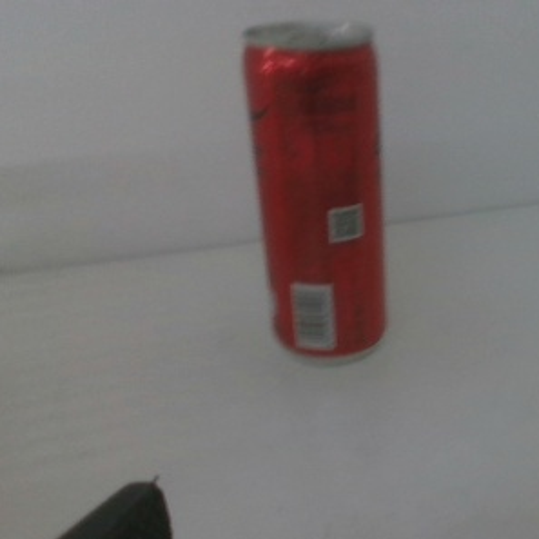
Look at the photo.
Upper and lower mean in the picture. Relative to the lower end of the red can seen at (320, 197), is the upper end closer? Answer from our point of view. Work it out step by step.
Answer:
Ends: upper (309, 21); lower (330, 359)
Axis, lower to upper (right, down, forward): [-0.08, -0.85, -0.52]
Result: yep
